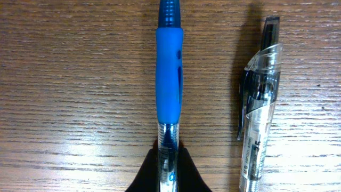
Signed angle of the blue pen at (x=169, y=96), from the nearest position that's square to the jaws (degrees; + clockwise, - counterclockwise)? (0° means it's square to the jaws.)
0
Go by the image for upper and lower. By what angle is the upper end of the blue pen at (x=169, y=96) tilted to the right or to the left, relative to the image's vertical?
1 deg right
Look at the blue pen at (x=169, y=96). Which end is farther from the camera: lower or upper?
Lower
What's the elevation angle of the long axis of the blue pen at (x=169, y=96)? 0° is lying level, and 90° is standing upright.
4 deg
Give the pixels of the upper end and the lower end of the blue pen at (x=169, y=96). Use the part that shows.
(x=170, y=0) and (x=168, y=191)
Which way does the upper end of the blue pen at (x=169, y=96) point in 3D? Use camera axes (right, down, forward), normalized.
x=0.01, y=-0.96, z=-0.29
